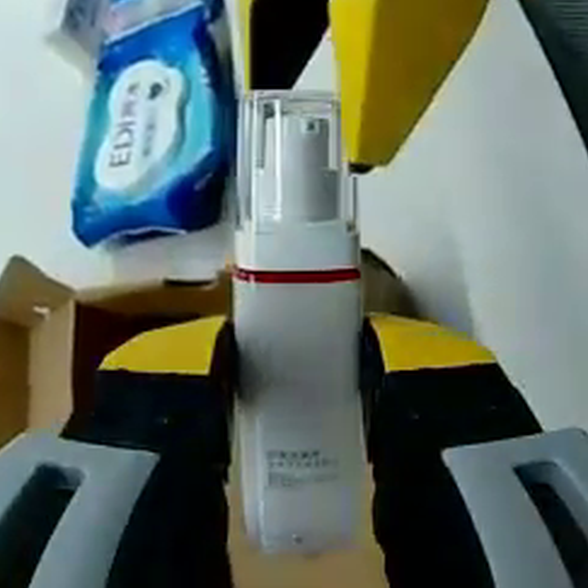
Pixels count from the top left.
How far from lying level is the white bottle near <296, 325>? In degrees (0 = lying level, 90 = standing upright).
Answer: 15 deg
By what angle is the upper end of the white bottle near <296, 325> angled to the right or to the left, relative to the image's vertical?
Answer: 3 deg to the left
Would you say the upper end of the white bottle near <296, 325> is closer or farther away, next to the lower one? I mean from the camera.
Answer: closer
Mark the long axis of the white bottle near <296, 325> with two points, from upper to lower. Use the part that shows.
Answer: <285, 91> and <308, 553>
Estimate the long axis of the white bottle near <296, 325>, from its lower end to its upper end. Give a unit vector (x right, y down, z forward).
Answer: x=-0.04, y=-0.99, z=-0.10
